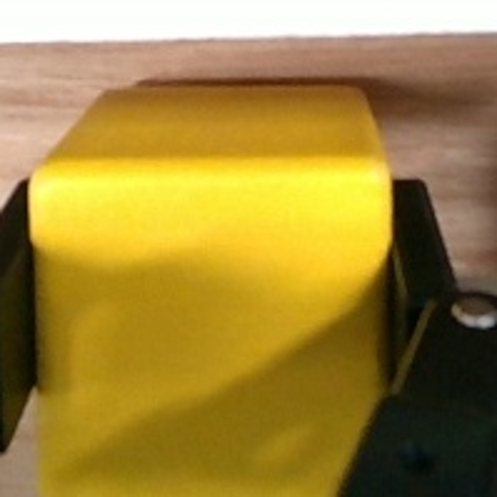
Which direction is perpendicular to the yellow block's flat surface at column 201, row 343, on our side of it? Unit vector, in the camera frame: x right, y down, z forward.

(0.00, 0.36, -0.93)

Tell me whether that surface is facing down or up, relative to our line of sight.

Down.

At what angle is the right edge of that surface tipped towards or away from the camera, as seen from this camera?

Towards the camera by 3°.

